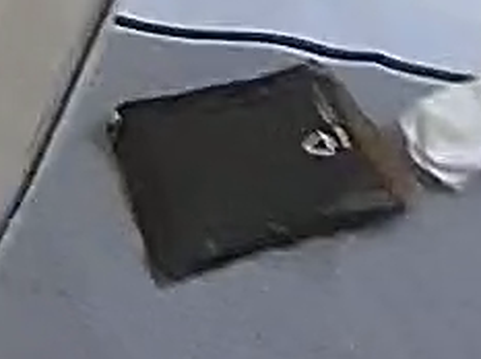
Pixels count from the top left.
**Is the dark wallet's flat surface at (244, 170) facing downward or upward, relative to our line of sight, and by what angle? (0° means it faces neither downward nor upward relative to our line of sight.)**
Up by 31°.

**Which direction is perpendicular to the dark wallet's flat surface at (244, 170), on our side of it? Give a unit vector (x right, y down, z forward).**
x=0.01, y=-0.50, z=-0.86

